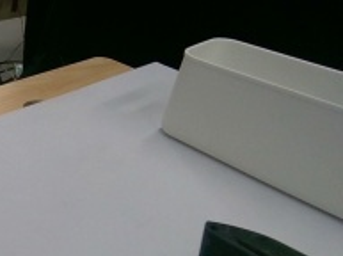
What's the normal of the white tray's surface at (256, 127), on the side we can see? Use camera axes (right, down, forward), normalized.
[-0.47, 0.29, -0.83]
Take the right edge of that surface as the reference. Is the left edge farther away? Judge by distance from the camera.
yep
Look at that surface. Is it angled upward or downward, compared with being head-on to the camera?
downward
